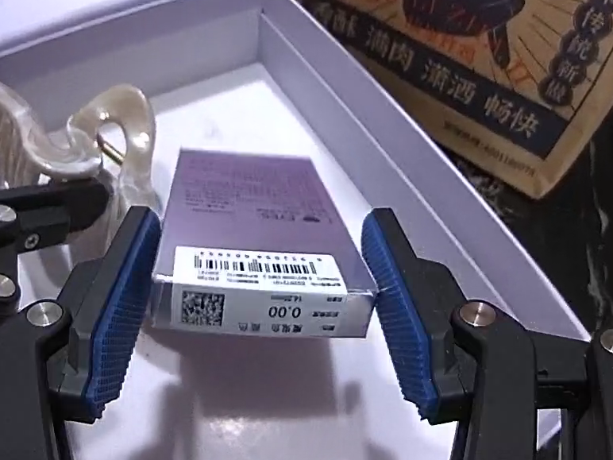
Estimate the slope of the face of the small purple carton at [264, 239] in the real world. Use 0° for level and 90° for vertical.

34 degrees

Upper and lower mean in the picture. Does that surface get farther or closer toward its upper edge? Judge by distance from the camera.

farther

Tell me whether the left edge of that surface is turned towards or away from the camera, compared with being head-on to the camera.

towards

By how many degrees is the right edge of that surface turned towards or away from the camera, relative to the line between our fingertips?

away by 7 degrees

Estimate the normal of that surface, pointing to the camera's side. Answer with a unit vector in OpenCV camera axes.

(0.15, -0.88, -0.45)

